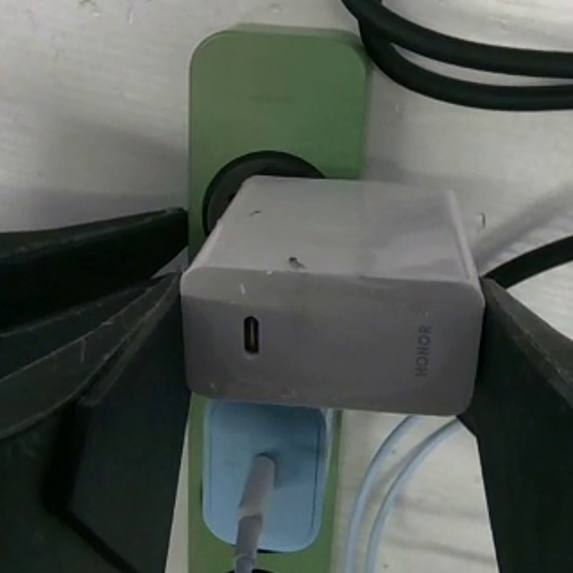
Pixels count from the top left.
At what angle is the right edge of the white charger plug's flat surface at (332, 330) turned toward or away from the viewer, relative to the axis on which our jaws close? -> 5° toward.
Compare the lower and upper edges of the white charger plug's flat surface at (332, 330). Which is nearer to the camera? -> Upper.
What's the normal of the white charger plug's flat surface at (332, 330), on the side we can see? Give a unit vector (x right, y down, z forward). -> [-0.17, 0.36, -0.92]
